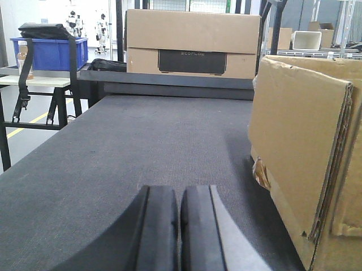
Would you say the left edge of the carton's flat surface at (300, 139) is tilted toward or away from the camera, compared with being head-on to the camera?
away from the camera
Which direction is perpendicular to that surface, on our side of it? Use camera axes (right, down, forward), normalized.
(-1.00, -0.07, 0.01)
